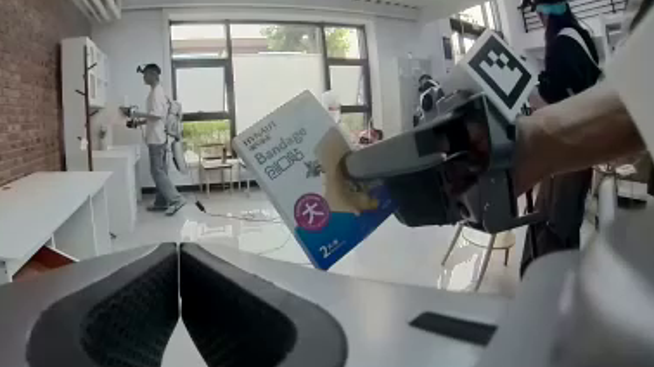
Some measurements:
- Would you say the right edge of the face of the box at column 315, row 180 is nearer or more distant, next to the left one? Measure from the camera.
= More distant
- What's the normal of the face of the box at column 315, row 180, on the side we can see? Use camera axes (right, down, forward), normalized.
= (0.28, -0.02, -0.96)
